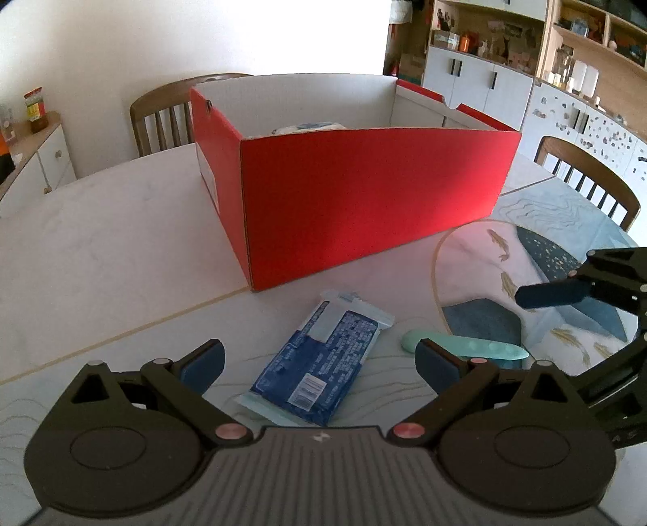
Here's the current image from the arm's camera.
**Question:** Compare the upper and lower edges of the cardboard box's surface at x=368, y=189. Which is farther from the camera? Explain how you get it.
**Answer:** Normal (right, down, forward): (0.47, 0.66, -0.59)
Result: Lower.

